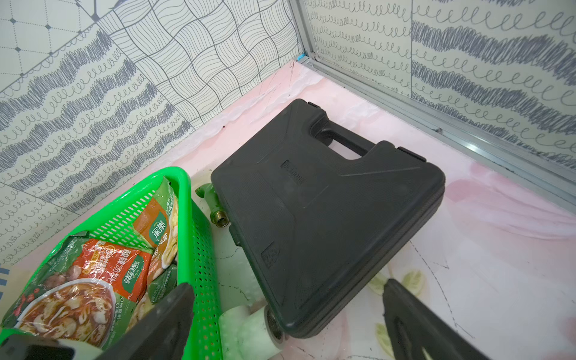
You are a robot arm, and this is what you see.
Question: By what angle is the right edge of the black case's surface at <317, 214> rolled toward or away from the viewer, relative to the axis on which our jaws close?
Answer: Toward the viewer by 22 deg.

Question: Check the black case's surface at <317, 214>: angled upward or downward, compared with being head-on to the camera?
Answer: Upward.

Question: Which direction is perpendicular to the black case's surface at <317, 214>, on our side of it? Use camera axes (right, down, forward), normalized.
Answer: x=-0.37, y=-0.56, z=-0.74

